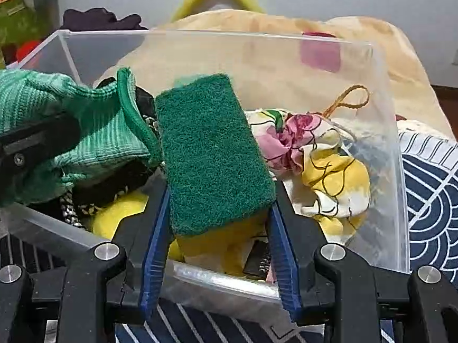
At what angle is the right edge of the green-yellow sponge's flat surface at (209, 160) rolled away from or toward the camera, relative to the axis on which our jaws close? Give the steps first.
Normal (right, down, forward): (-0.11, -0.49, -0.87)
Line between the fingertips: (1.00, 0.00, 0.04)
Result: 8° toward the camera
